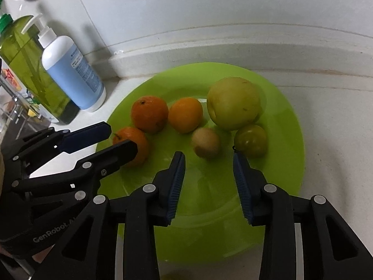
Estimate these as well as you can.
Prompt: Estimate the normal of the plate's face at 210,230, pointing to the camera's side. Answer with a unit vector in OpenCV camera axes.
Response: [-0.34, -0.66, -0.67]

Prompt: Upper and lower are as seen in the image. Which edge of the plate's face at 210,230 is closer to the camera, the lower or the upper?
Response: the lower edge

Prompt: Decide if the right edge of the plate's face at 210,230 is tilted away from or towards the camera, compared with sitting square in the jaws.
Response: towards the camera

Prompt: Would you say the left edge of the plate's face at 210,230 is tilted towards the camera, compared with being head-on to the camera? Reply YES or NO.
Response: NO

